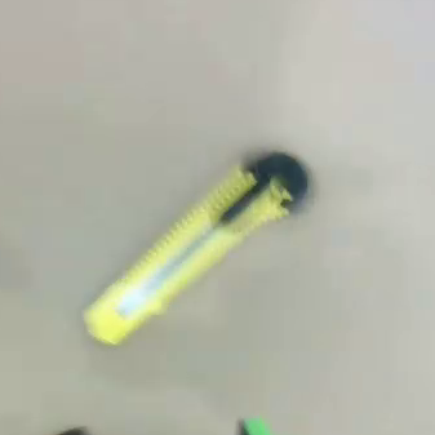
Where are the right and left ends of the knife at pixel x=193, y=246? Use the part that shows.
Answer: x=296, y=156 and x=90, y=334
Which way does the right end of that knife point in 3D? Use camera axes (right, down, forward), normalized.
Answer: x=0.75, y=-0.65, z=0.08
